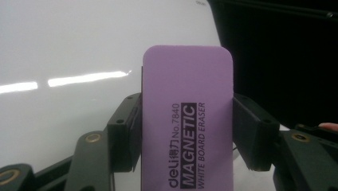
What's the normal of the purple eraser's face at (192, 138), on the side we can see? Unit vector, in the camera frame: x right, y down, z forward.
[0.04, -0.11, -0.99]
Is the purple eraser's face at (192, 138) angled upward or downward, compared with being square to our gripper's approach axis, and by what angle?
Upward by 24 degrees
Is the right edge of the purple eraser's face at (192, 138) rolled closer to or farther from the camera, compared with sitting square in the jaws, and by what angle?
Farther from the camera by 2 degrees
